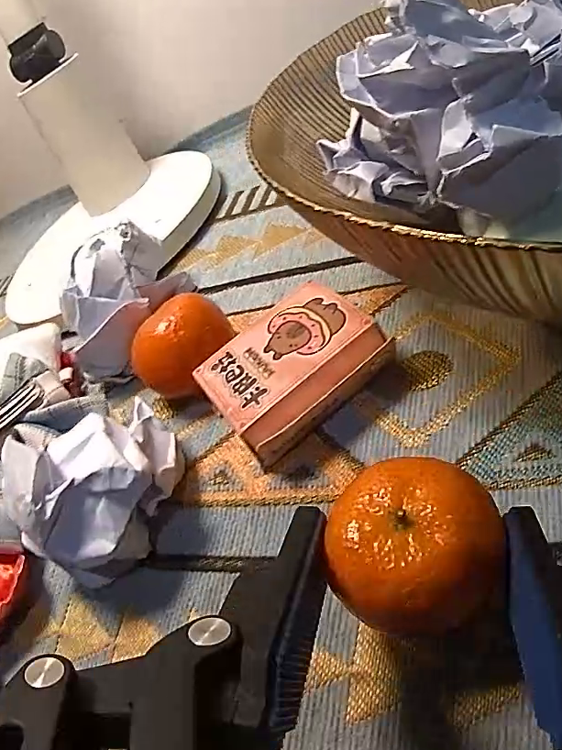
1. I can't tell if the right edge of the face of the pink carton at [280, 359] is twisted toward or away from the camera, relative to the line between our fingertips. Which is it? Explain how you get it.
Normal (right, down, forward): (-0.42, -0.61, -0.67)
Line between the fingertips: (0.98, 0.00, -0.22)
Result: toward
